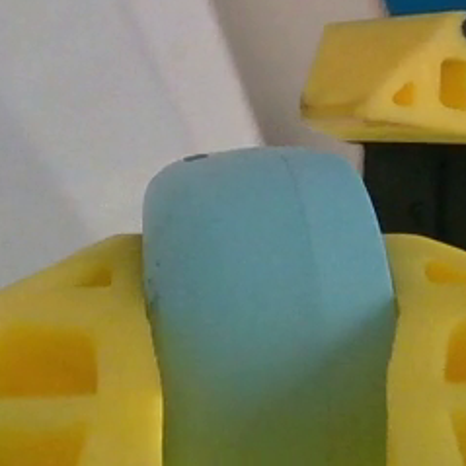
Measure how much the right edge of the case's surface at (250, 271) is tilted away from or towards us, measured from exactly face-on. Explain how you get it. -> Normal (right, down, forward): [-0.08, -0.67, -0.74]
Result: towards by 5°
